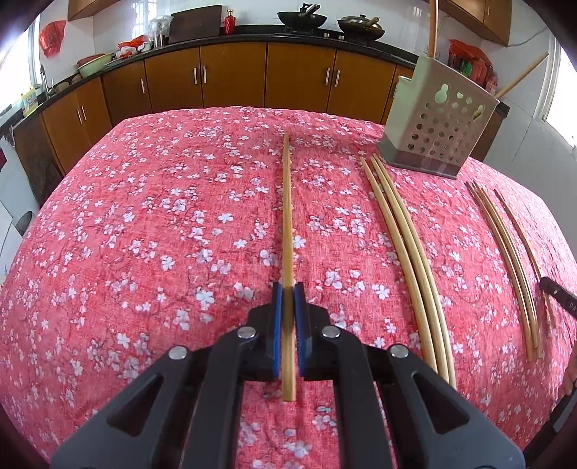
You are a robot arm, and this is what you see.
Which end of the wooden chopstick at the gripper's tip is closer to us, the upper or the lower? lower
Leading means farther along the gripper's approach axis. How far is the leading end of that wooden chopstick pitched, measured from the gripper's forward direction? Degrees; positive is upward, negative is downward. 35
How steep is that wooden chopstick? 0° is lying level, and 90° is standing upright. 1 deg
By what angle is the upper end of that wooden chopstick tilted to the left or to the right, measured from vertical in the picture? 1 deg left
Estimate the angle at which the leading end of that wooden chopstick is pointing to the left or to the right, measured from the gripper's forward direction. 0 deg
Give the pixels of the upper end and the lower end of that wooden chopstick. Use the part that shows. <286, 132> and <289, 401>
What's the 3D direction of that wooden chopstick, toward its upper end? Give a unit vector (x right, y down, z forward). x=-0.01, y=-0.77, z=0.64
